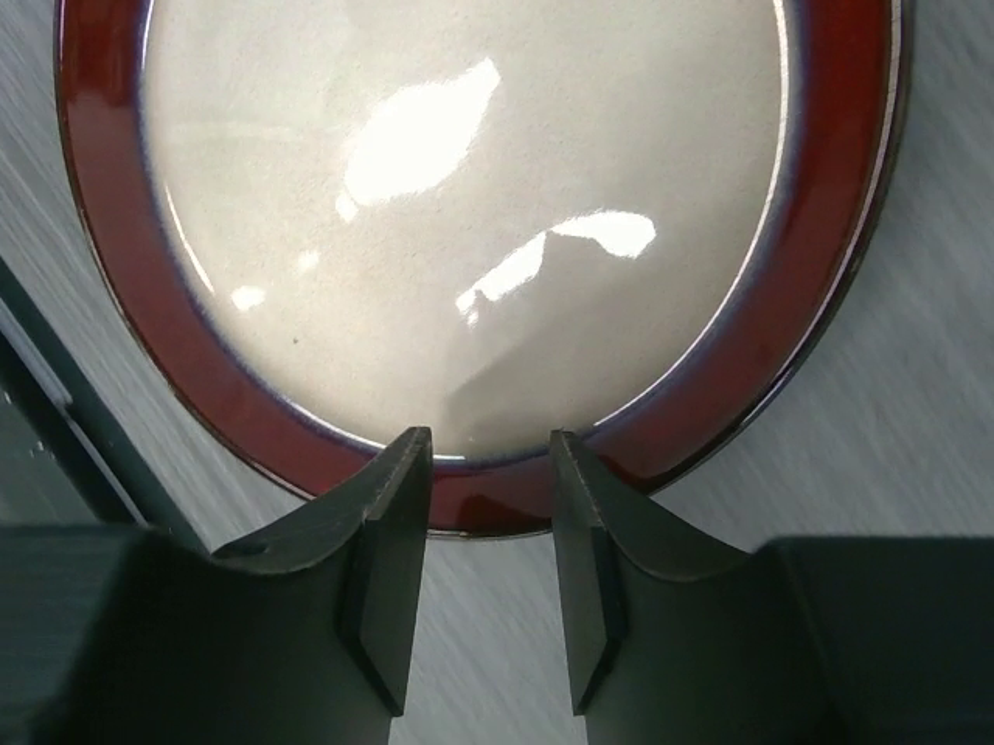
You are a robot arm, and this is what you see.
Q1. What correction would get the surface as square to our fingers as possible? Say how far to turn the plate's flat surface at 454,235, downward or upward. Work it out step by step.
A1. Normal (right, down, forward): [-0.31, 0.23, -0.92]
Fingers: [0.01, -0.77, 0.64]
Result: turn it down by 36°

